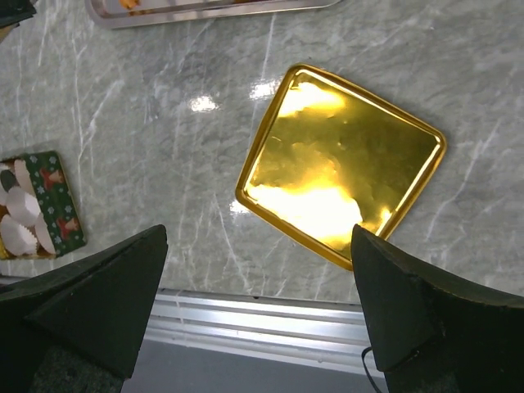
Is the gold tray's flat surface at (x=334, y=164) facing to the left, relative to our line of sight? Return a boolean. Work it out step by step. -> Normal (right, down, forward): x=-0.40, y=0.26, z=-0.88
Result: true
